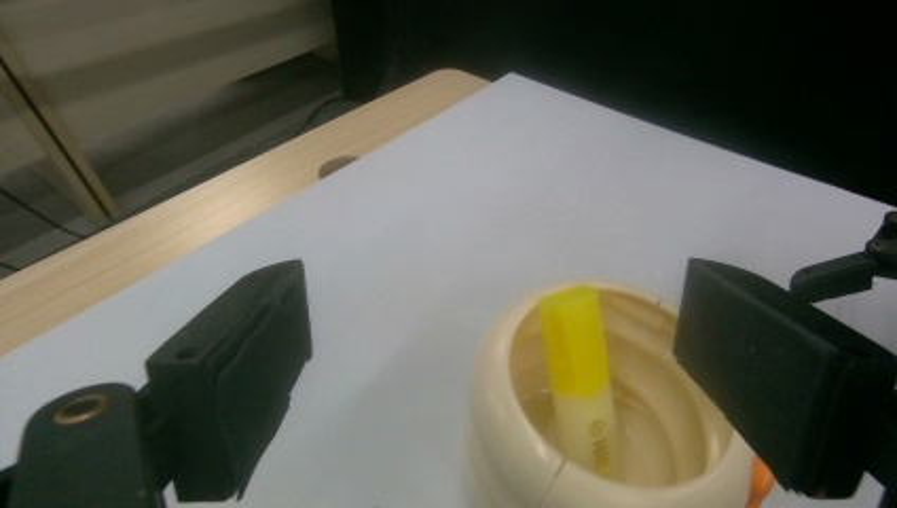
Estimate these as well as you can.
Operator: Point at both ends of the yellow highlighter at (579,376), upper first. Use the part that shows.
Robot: (569,287) and (590,475)
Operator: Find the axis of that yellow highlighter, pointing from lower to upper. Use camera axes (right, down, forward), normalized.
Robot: [-0.16, -0.97, -0.17]
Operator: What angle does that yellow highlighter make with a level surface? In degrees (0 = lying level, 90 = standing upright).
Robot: 53 degrees
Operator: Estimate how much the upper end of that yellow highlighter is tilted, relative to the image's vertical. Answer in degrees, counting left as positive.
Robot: 7
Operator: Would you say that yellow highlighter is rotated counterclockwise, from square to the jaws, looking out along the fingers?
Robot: yes
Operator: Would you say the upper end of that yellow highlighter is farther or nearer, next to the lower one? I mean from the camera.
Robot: nearer
